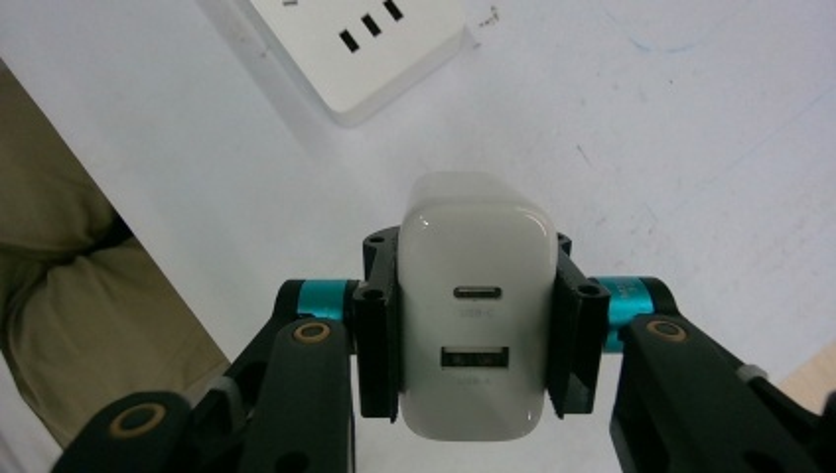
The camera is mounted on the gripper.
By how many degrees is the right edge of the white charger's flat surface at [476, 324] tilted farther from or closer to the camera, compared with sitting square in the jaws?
1° closer to the camera.

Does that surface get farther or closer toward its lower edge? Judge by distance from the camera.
Farther.

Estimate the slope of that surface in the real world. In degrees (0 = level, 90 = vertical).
15°.

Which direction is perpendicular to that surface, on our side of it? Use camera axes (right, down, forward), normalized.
(-0.01, 0.24, -0.97)

